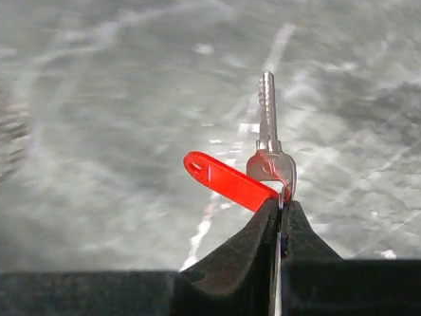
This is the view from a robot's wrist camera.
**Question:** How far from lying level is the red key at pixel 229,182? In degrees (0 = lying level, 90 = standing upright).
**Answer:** 4°

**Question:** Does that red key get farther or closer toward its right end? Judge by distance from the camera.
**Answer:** closer

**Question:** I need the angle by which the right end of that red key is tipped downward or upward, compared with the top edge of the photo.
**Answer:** 27° downward

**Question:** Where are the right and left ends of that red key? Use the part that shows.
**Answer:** 274,205 and 183,159

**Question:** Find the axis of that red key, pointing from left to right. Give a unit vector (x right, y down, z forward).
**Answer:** (0.86, 0.44, -0.27)

